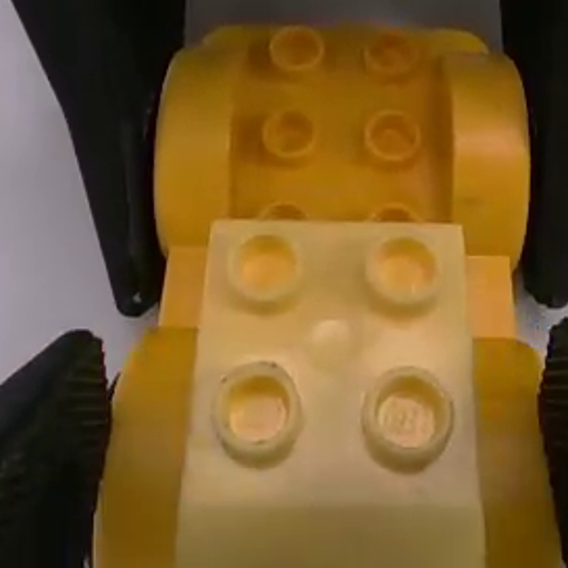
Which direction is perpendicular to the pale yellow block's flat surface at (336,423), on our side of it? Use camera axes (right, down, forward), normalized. (-0.07, -0.29, -0.95)
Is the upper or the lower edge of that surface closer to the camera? lower
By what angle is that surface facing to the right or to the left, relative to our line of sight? 1° left
